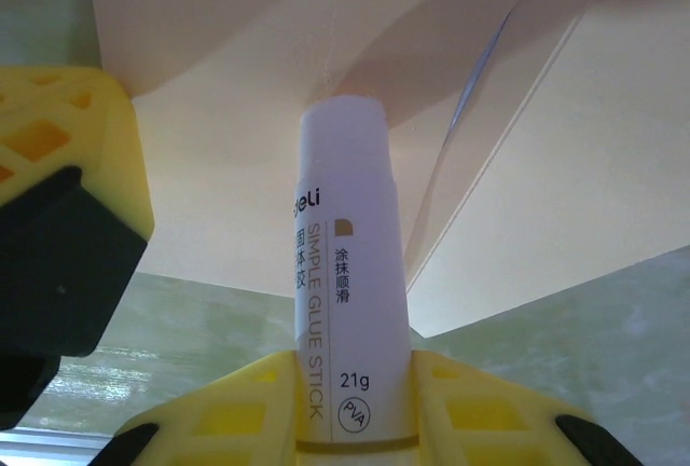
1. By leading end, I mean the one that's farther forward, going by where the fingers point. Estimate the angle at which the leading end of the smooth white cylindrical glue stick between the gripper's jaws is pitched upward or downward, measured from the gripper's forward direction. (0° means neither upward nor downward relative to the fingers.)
45° up
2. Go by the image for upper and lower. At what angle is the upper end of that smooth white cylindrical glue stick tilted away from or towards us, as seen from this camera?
16° away
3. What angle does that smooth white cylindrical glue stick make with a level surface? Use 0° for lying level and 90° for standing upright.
64°
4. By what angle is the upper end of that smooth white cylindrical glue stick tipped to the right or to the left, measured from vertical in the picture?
5° left
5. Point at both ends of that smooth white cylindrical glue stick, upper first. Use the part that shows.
(333, 97) and (363, 443)
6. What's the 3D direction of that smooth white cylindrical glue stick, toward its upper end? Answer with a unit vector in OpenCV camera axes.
(-0.08, -0.95, 0.30)
